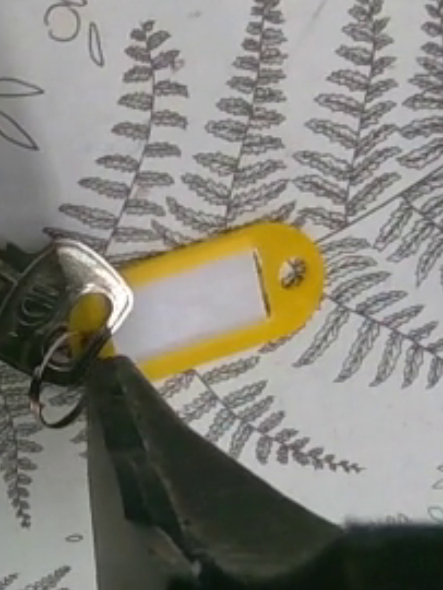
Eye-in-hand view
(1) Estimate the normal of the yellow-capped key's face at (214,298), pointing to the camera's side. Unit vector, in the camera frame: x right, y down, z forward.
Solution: x=0.38, y=0.27, z=-0.89
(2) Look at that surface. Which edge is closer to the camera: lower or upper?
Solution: Upper.
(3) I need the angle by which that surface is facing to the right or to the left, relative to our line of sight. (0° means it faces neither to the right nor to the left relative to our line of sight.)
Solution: Right by 23 degrees.
